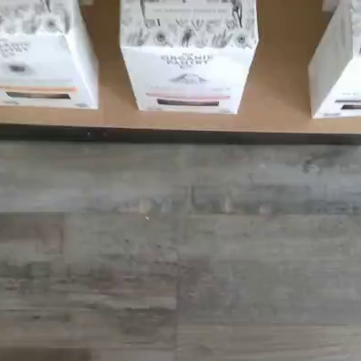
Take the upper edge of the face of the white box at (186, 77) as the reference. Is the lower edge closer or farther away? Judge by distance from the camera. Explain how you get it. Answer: Normal (right, down, forward): (-0.02, 0.98, -0.20)
Result: Farther away.
